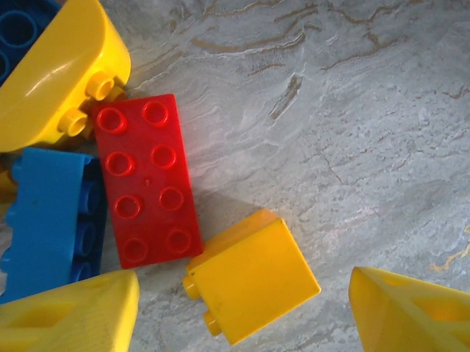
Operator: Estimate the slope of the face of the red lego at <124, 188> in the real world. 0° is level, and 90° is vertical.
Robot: 4°
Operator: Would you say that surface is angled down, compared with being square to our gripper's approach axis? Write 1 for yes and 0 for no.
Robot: 0
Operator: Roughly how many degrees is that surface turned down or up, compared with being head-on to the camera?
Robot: down by 3°
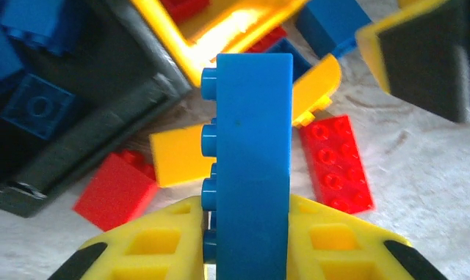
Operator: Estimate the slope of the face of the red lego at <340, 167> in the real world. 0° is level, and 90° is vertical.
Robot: 1°
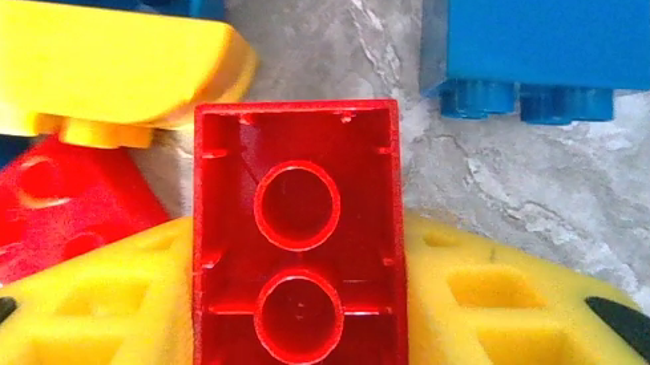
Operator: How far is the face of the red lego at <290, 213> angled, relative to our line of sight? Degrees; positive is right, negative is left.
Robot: -7
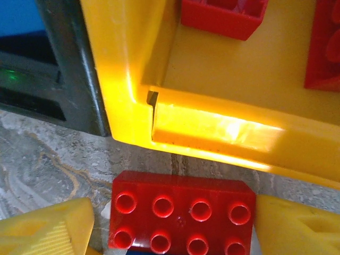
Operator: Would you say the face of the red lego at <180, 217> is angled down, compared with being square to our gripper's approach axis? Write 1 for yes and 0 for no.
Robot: 0
